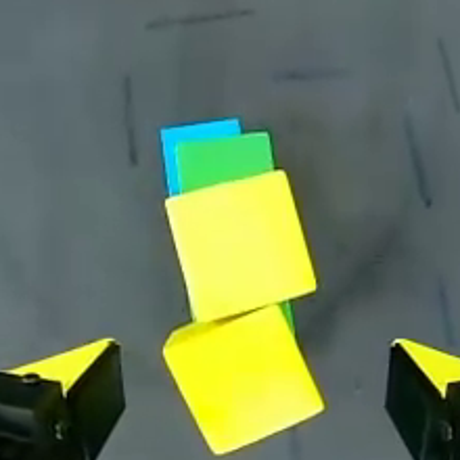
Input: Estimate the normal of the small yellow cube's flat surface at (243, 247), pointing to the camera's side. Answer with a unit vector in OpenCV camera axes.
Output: [0.04, -0.06, -1.00]
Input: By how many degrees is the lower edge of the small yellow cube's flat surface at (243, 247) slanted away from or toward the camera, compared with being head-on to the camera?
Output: Toward by 1°.
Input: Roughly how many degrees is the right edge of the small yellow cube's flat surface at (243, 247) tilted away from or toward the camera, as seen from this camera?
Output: Away by 4°.
